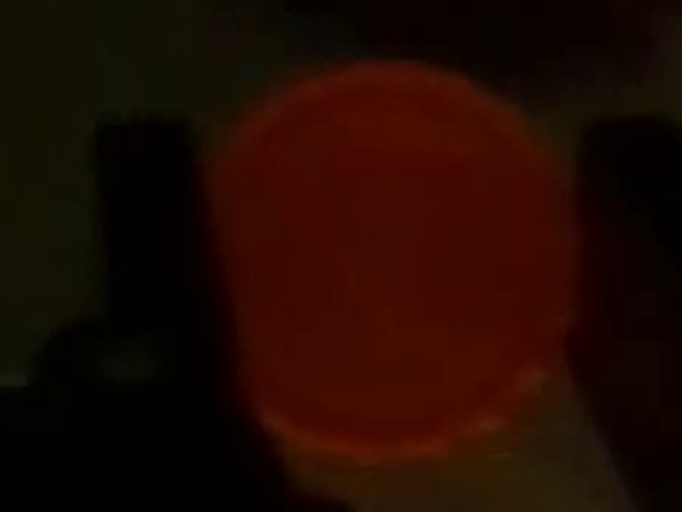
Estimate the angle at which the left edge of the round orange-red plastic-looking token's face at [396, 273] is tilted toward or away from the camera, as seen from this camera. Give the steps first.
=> Normal (right, down, forward): (0.13, -0.23, -0.96)
Result: 9 degrees toward the camera
